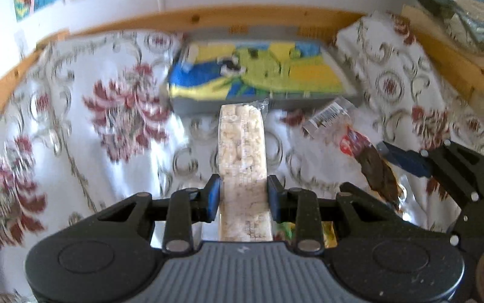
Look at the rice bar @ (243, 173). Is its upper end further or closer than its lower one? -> further
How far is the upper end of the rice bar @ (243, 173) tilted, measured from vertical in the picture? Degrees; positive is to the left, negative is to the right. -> 3
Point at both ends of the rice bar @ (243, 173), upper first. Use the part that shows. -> (239, 103) and (246, 243)
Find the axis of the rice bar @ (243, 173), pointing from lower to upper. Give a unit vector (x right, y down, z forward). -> x=-0.04, y=-0.81, z=0.58
